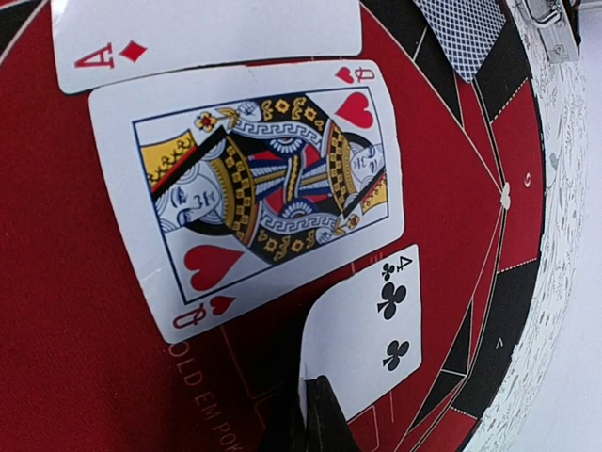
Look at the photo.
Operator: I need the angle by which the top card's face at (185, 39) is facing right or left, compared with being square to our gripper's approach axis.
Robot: 33° right
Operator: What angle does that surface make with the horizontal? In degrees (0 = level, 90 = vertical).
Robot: 1°
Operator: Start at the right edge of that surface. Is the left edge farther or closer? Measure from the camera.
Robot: Closer
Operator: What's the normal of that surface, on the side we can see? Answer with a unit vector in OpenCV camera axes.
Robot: (0.52, 0.15, -0.84)
